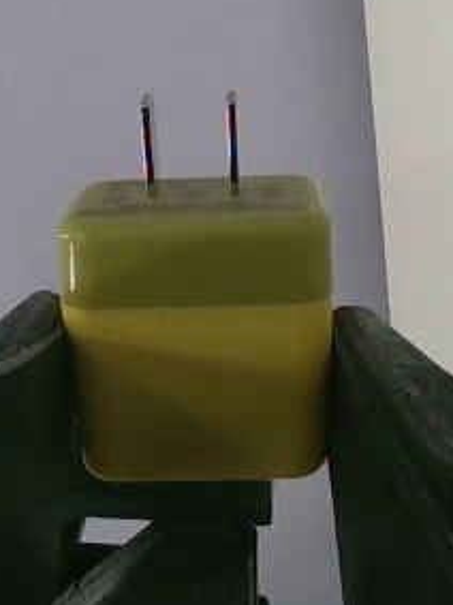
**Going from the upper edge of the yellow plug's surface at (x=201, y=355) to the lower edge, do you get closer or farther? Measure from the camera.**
farther

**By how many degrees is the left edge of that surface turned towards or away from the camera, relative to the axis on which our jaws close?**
away by 3°

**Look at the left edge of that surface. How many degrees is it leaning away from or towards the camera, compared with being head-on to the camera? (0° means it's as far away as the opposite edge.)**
away by 4°

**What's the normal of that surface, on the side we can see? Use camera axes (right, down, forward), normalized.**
x=-0.04, y=0.43, z=-0.90

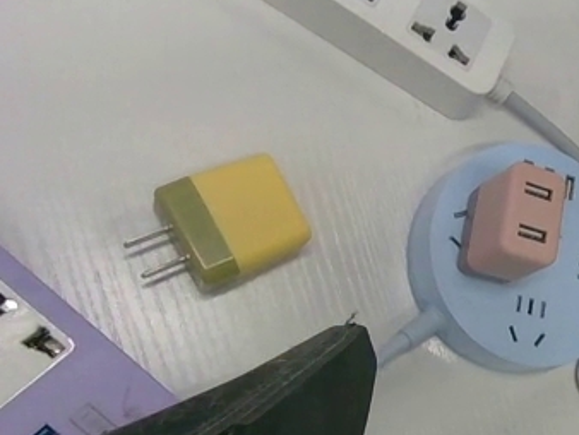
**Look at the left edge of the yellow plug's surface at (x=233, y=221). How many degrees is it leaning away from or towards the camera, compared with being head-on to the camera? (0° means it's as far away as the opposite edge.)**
towards by 7°

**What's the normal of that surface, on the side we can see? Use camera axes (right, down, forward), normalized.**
x=0.18, y=-0.26, z=-0.95

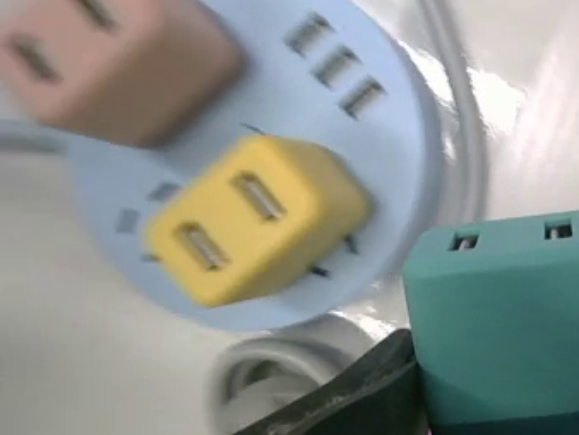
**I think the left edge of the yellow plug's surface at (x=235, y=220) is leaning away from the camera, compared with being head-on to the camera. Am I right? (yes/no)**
yes

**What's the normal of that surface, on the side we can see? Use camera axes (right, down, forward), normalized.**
x=-0.36, y=0.04, z=-0.93

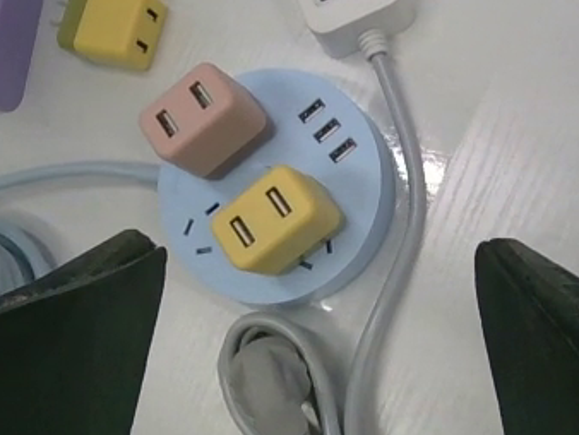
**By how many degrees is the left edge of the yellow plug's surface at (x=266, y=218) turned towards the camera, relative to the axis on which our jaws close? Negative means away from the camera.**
-16

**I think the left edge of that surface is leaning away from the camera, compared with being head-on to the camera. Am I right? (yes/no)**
yes

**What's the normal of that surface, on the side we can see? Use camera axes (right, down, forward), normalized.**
x=-0.33, y=-0.12, z=-0.94

